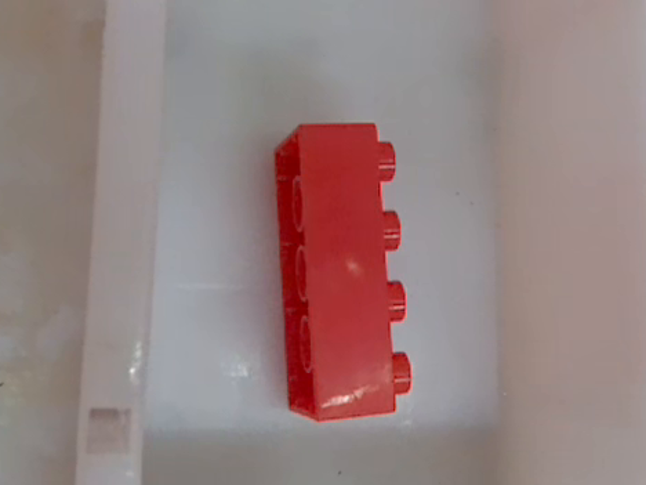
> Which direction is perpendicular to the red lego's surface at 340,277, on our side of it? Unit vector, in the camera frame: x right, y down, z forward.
[0.21, -0.08, -0.97]
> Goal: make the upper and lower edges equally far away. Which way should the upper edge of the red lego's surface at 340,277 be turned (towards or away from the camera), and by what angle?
turn it towards the camera by 3 deg
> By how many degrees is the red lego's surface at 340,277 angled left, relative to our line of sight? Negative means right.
-13
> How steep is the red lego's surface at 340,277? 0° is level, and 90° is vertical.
2 deg
